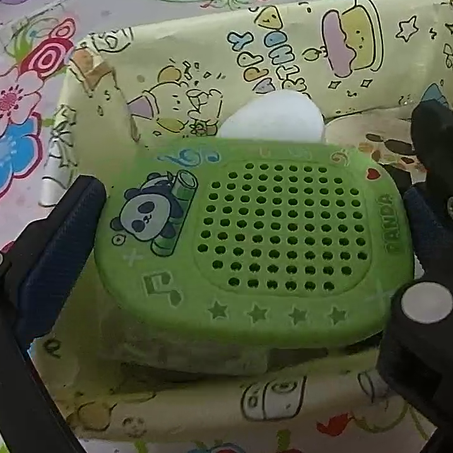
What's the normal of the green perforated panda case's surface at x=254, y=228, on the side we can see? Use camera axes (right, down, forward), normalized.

(-0.05, -0.37, -0.93)

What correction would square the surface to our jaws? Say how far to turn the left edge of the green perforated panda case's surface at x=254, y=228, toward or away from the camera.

0°

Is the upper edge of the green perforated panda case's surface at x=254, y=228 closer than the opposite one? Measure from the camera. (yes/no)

no

